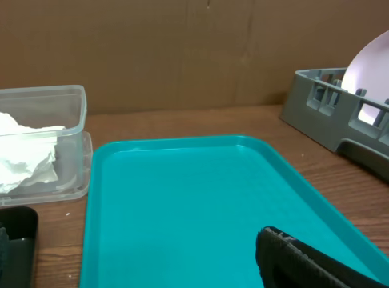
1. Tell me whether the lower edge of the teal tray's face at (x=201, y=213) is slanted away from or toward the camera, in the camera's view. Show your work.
Normal (right, down, forward): [0.10, -0.87, -0.49]
Result: toward
